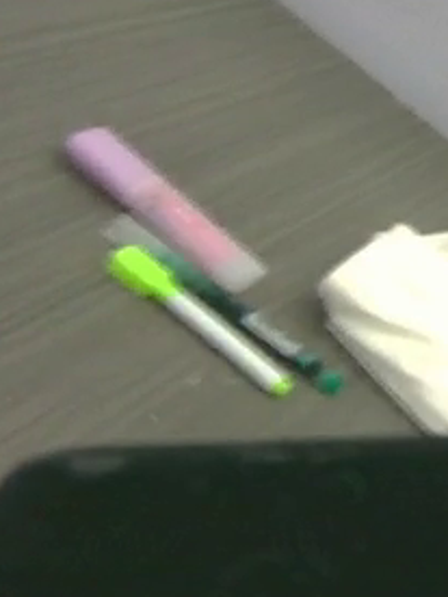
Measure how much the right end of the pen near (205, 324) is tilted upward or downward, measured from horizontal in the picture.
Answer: downward by 40 deg
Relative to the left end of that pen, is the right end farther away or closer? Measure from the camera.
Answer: closer
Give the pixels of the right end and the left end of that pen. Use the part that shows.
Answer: (288, 393) and (116, 250)
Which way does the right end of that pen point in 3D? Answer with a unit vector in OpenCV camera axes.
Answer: [0.70, 0.68, -0.24]
